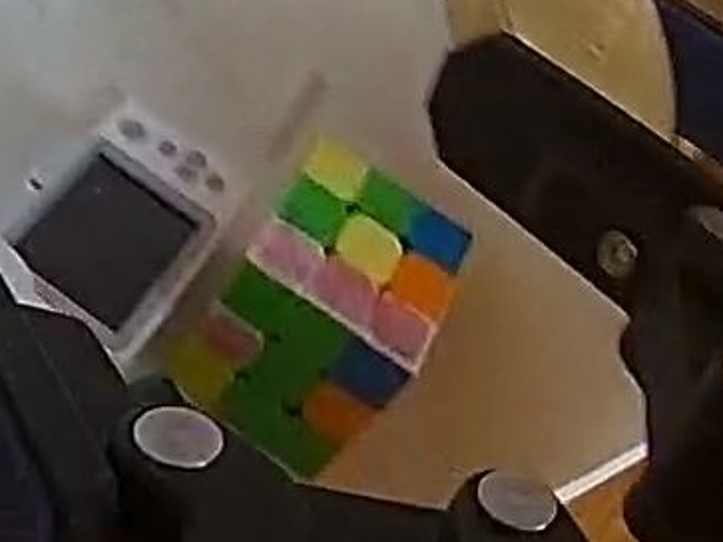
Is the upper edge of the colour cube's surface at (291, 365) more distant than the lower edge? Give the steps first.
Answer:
Normal (right, down, forward): [-0.29, 0.58, -0.76]
Result: no
